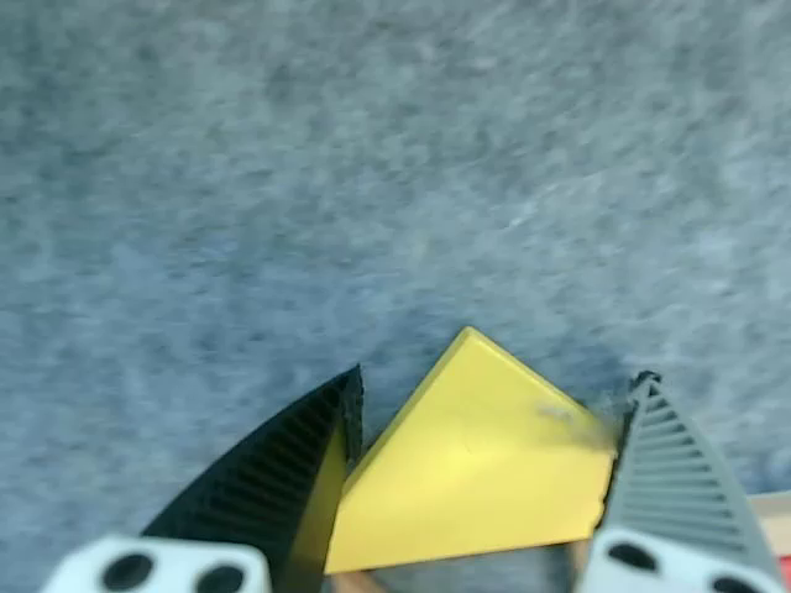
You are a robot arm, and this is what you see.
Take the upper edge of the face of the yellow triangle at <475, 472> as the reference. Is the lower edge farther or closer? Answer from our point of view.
Farther.

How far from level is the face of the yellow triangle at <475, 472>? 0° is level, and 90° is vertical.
1 degree.

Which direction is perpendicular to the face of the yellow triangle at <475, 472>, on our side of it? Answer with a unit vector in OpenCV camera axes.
[-0.03, 0.22, -0.97]

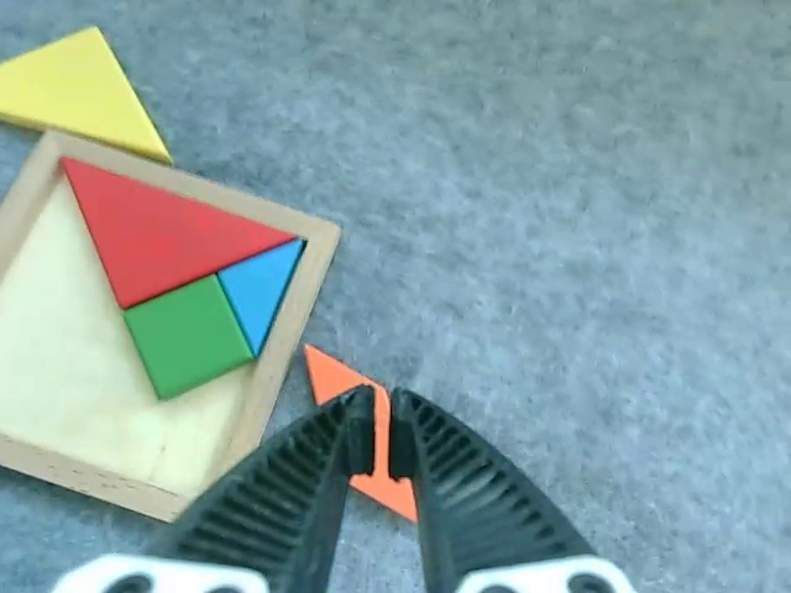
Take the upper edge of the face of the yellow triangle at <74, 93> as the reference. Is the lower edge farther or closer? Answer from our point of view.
Closer.

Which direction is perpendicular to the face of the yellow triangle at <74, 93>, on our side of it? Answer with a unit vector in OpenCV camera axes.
[0.07, -0.25, -0.96]

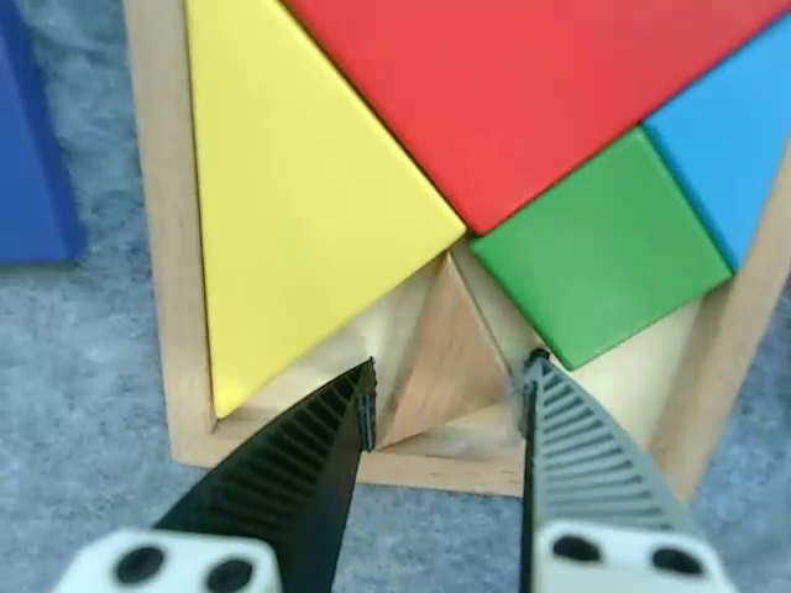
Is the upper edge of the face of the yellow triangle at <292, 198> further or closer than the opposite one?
Closer.

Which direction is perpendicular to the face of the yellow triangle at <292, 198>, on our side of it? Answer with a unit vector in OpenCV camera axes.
[-0.05, 0.39, -0.92]

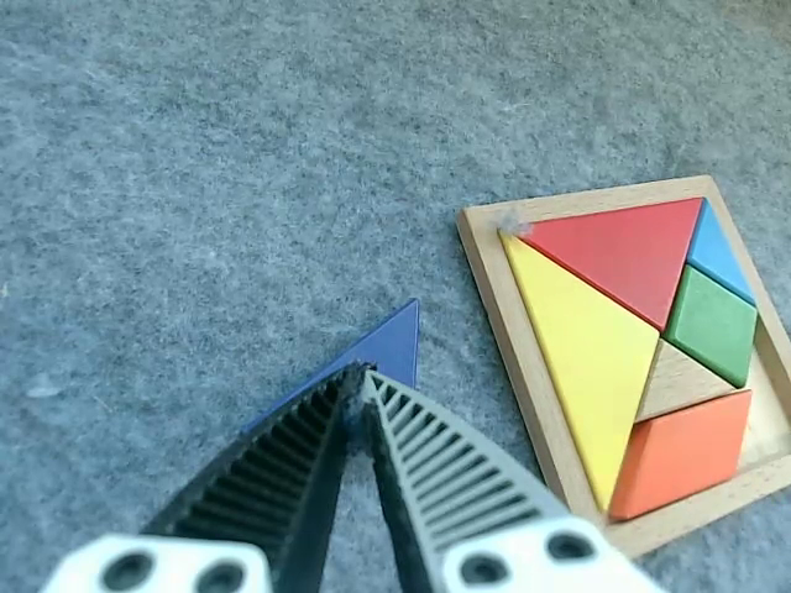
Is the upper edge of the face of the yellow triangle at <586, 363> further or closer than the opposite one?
Further.

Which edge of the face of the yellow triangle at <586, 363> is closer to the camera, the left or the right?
The left edge.

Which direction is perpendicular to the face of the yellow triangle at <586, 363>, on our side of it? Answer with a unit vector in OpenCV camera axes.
[0.27, -0.31, -0.91]

